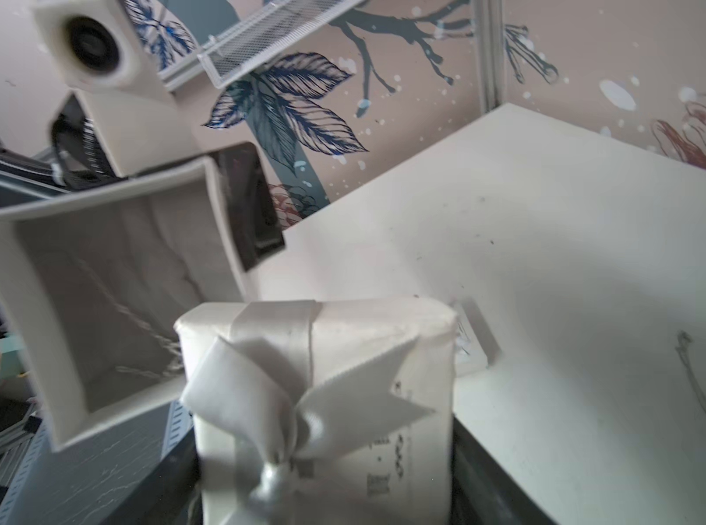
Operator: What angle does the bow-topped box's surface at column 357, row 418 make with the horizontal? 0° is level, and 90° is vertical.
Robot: 56 deg
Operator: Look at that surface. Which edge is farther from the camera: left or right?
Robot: Right
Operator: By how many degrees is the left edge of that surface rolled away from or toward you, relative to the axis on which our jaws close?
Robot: Toward by 7 deg
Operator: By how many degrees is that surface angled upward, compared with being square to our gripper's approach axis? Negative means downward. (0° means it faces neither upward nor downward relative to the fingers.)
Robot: 25
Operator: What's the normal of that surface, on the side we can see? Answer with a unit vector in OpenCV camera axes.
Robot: [0.19, 0.04, -0.98]
